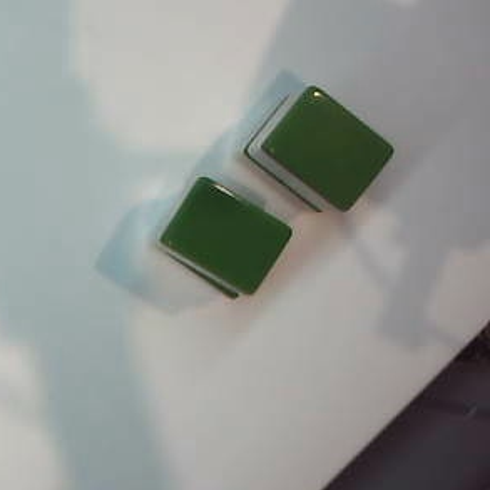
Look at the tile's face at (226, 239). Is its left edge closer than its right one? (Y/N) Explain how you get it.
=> Normal (right, down, forward): [0.30, 0.01, -0.95]
Result: Y
